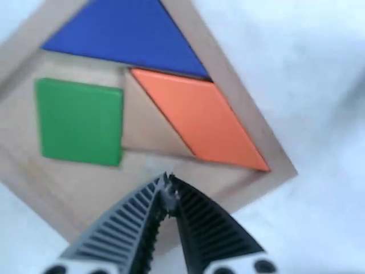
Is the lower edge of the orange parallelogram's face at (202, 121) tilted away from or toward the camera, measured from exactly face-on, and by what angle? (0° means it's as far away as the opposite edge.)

Away from the camera by 19 degrees

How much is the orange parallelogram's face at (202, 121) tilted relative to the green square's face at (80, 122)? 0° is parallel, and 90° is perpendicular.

2 degrees

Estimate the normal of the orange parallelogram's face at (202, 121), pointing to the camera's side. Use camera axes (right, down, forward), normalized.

x=-0.01, y=0.38, z=-0.93

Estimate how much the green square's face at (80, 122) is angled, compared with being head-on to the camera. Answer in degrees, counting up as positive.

-23

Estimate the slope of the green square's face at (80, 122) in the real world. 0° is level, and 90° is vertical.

4 degrees

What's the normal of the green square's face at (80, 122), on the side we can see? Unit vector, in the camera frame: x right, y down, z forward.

x=-0.01, y=0.41, z=-0.91

